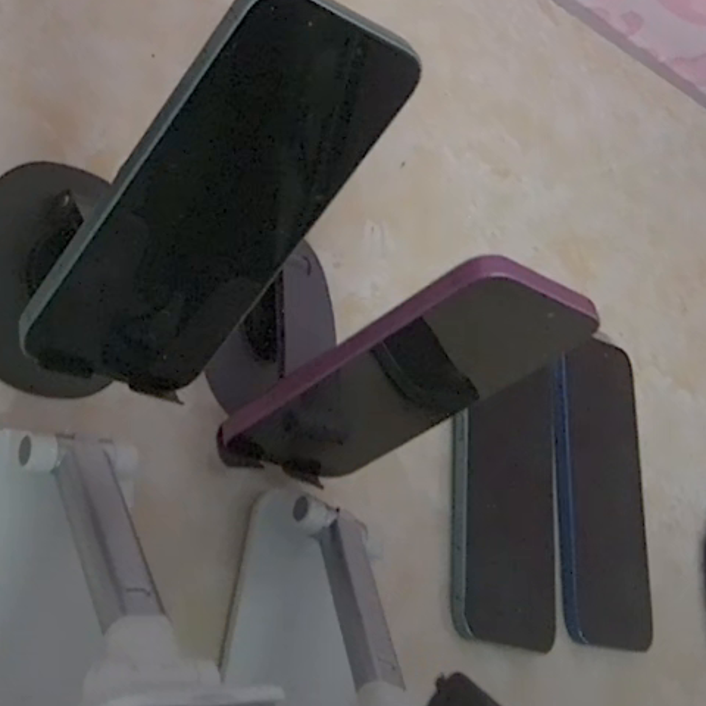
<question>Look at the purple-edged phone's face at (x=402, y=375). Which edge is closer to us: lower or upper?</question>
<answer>Upper.</answer>
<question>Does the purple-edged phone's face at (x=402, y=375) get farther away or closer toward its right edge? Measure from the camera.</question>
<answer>Farther away.</answer>
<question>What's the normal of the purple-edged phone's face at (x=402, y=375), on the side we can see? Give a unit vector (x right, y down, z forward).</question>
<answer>[0.16, 0.89, -0.44]</answer>
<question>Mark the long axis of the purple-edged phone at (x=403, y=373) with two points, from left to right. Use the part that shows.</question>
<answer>(x=226, y=469) and (x=579, y=277)</answer>
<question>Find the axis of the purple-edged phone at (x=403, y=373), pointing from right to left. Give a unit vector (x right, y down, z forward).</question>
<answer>[-0.76, 0.39, 0.52]</answer>
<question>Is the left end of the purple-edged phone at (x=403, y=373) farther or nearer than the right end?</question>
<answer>Farther.</answer>
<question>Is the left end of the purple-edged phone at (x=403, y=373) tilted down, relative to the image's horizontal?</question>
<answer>Yes.</answer>
